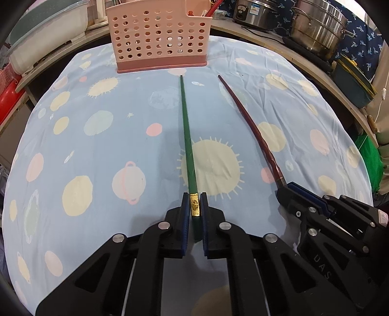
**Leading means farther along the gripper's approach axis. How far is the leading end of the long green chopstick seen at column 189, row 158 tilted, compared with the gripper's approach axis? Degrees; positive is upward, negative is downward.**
44

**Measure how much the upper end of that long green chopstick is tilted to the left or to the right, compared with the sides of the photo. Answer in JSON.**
{"direction": "left", "degrees": 6}

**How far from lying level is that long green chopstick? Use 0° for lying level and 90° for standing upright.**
2°.

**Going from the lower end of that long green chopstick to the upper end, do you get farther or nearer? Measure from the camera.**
Farther.

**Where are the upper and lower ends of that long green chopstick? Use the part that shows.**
column 181, row 75 and column 199, row 241

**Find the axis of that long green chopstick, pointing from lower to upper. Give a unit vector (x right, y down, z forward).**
x=-0.11, y=-0.85, z=0.51

